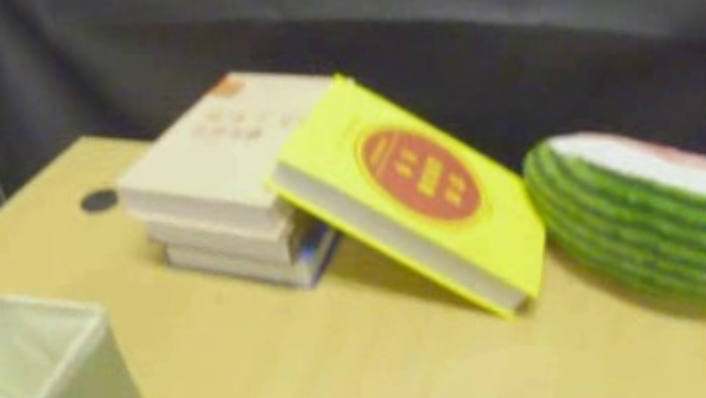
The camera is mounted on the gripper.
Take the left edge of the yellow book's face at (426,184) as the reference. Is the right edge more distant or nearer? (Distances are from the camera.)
more distant
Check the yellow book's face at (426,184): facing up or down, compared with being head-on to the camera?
up
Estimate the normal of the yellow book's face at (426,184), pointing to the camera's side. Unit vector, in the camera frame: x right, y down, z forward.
x=0.42, y=-0.66, z=-0.62
